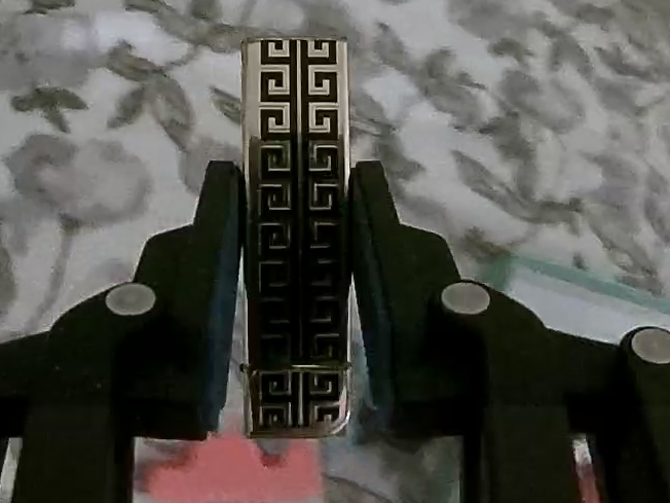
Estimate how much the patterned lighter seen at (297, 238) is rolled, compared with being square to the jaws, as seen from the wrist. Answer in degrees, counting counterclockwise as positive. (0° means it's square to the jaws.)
0

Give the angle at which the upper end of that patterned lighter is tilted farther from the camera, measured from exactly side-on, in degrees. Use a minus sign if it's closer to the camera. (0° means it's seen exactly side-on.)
-7

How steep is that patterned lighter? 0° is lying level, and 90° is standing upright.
20 deg.

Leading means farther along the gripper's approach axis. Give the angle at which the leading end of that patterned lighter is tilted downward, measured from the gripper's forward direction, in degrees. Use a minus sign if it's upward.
-61

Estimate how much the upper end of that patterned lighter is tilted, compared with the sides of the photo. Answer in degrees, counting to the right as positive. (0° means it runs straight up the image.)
0

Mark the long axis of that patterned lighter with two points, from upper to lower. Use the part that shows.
(297, 38) and (296, 436)

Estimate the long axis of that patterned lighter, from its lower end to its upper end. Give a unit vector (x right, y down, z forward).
x=0.00, y=-0.99, z=-0.13

